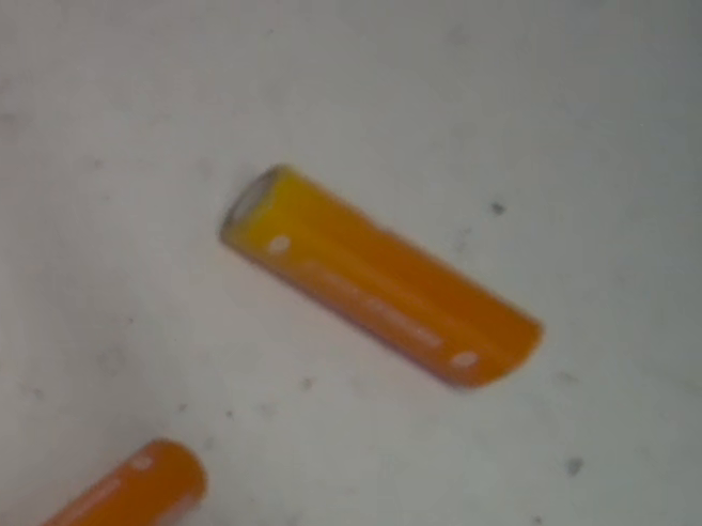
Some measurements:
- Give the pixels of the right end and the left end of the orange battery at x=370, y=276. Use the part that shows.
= x=512, y=370 and x=244, y=191
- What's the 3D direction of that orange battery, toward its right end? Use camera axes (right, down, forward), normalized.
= (0.70, 0.60, 0.38)
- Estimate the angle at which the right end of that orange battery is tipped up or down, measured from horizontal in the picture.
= 34° down
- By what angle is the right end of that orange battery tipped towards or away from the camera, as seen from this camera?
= 24° away
